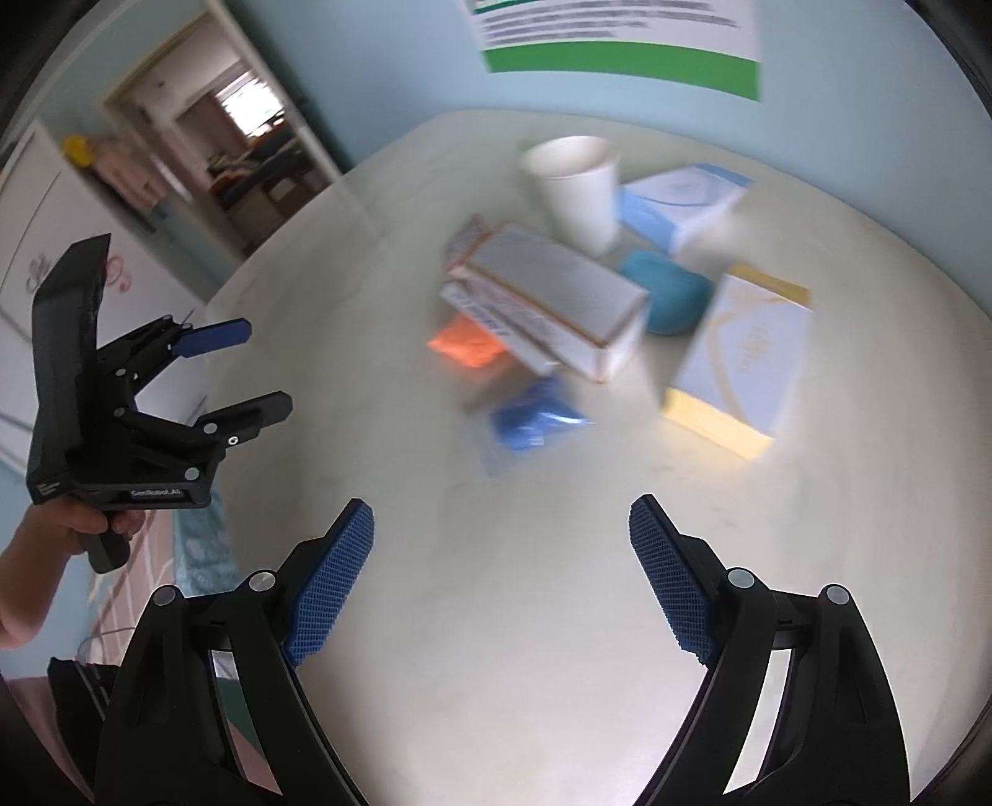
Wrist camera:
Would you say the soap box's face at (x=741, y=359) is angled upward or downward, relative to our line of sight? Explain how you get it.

Normal (right, down, forward): x=-0.34, y=-0.47, z=-0.81
Result: Up

